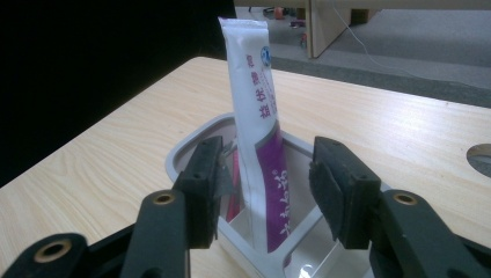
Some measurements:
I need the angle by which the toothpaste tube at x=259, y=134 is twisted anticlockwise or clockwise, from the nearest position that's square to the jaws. 8° anticlockwise.
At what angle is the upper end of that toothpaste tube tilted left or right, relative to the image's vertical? 7° left.
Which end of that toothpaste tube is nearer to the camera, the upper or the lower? The upper end.
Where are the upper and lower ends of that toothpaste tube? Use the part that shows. x=244, y=15 and x=273, y=251
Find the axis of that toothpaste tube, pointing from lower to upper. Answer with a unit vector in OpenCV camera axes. (-0.13, -0.96, -0.26)
